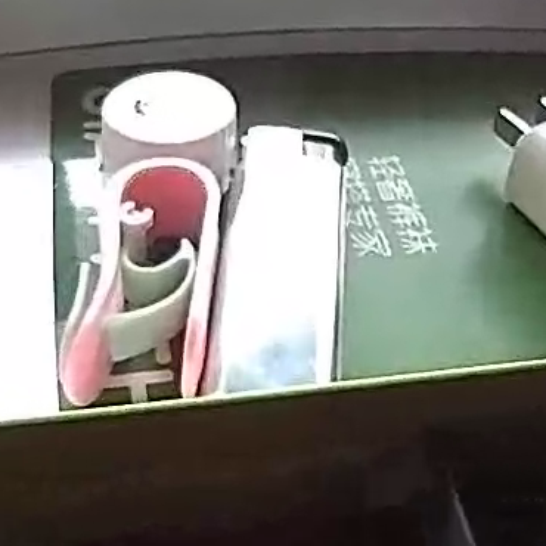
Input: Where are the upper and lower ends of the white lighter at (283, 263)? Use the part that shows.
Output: (293, 127) and (275, 400)
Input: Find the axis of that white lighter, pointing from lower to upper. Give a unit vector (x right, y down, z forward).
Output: x=0.05, y=-0.72, z=0.69
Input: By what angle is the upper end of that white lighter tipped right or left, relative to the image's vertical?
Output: 4° right
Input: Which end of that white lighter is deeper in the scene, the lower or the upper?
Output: the upper end
